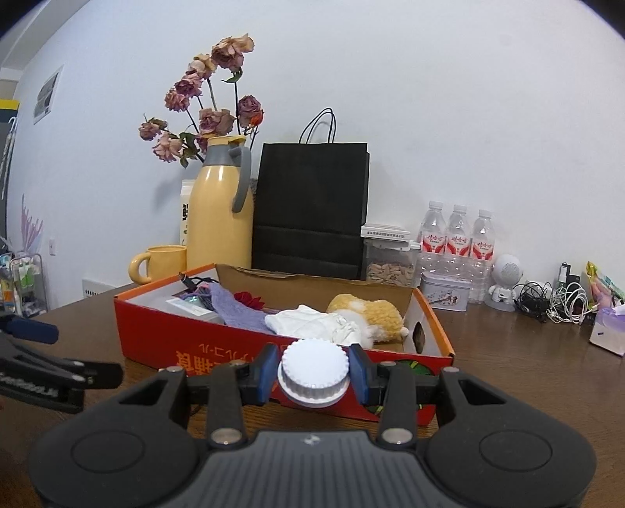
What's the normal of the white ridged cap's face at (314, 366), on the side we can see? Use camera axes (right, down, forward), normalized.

[0.07, -0.88, -0.47]

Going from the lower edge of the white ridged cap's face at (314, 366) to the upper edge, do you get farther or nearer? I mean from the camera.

Farther

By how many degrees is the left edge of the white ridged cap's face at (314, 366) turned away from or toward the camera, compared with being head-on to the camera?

Toward the camera by 6 degrees

